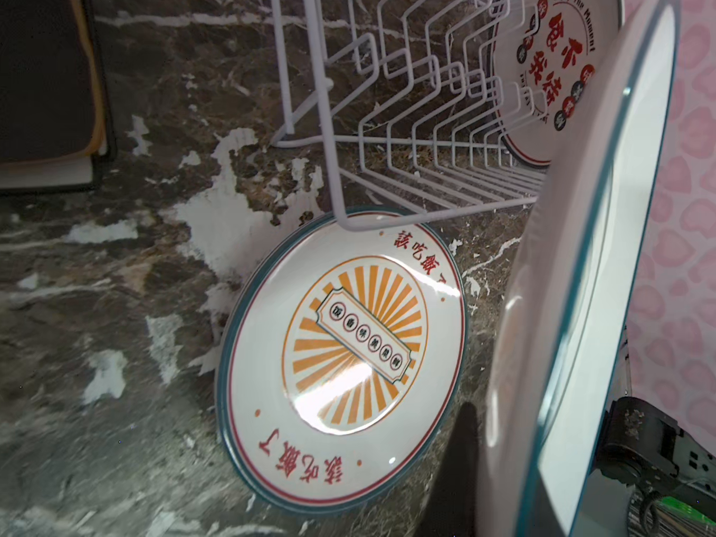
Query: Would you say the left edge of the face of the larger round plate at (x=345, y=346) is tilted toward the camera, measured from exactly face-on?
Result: yes
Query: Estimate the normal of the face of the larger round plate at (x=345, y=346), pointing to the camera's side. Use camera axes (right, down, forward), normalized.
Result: [0.52, 0.05, -0.86]
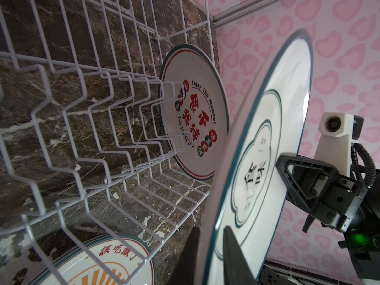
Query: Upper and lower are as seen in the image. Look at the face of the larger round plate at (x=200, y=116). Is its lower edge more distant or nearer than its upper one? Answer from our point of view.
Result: more distant
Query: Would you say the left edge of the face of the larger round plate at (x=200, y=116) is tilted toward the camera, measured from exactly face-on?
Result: no
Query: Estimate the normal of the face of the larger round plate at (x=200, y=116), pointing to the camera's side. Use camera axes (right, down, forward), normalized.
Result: [-0.83, 0.25, -0.50]
